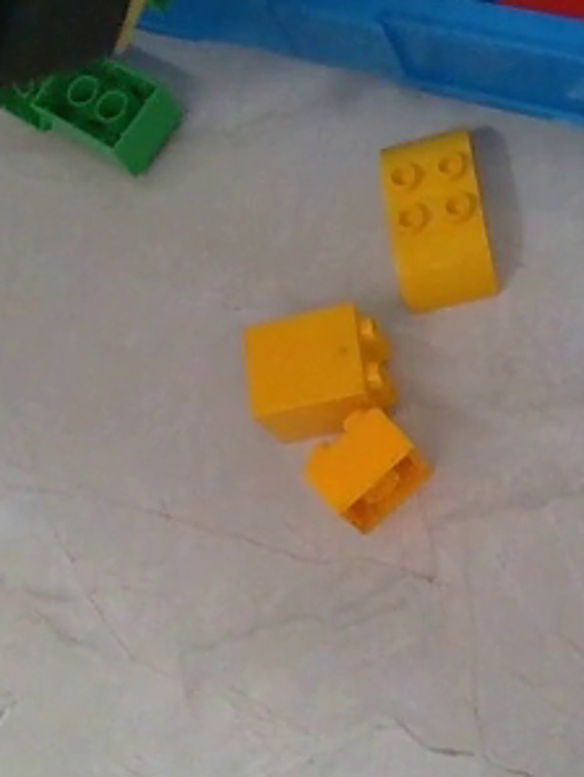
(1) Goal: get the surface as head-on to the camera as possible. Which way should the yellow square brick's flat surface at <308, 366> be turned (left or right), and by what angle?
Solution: Turn it right by 18 degrees.
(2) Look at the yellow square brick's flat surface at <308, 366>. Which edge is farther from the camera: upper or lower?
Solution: Upper.
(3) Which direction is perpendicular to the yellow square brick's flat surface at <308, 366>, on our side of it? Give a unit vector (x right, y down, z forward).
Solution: [-0.31, -0.34, -0.89]
